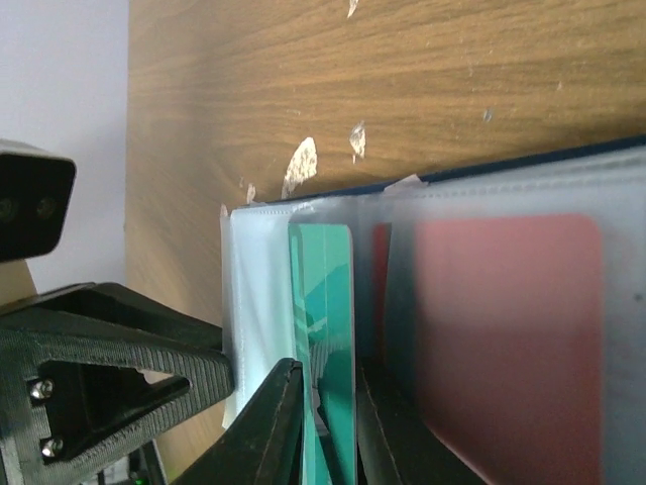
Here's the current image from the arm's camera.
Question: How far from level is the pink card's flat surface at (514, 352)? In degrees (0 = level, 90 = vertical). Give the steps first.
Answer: Normal (right, down, forward): [-0.82, 0.06, -0.56]
Up: [-0.83, 0.02, -0.56]
Result: 2°

